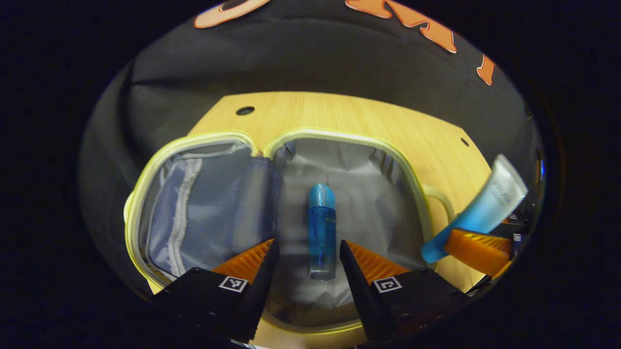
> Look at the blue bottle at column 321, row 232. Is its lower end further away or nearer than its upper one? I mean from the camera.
Nearer.
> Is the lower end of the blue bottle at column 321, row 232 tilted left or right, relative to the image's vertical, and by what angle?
1° right.
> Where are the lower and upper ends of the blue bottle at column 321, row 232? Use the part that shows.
column 322, row 280 and column 320, row 183
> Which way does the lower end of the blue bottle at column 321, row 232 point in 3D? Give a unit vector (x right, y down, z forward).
x=0.00, y=0.84, z=-0.54
